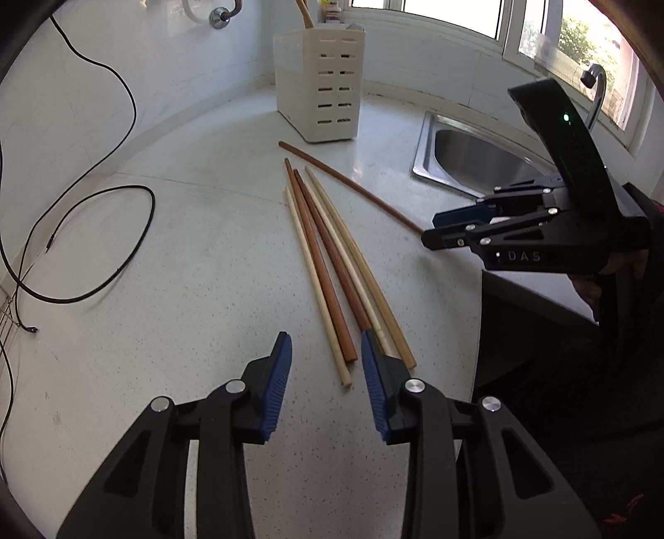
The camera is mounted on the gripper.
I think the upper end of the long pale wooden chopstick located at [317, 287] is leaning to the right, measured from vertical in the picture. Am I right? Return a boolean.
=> False
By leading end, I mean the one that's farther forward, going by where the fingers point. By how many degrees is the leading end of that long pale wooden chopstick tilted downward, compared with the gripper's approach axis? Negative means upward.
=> -40
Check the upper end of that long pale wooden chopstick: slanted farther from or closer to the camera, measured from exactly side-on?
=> Farther.
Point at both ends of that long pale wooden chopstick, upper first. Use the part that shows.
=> [287, 188] and [348, 386]
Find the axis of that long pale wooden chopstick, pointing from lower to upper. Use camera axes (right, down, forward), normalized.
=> (-0.28, -0.77, 0.57)
